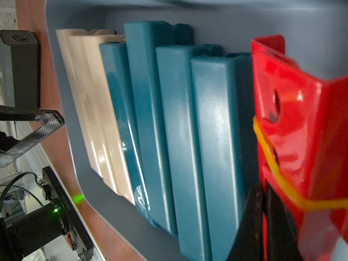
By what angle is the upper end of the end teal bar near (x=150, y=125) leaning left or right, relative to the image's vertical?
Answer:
7° left
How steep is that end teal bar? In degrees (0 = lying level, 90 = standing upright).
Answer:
0°
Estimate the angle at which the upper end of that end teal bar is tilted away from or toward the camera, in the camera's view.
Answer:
25° toward
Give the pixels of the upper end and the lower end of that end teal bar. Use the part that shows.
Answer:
(x=138, y=19) and (x=164, y=240)
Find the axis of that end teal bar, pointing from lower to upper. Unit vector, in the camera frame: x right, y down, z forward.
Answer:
x=-0.12, y=-0.92, z=-0.38
